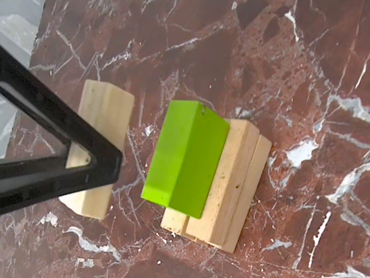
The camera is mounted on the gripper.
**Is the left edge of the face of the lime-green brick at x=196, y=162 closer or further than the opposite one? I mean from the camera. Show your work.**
Normal (right, down, forward): (0.61, 0.07, -0.79)
Result: Closer.

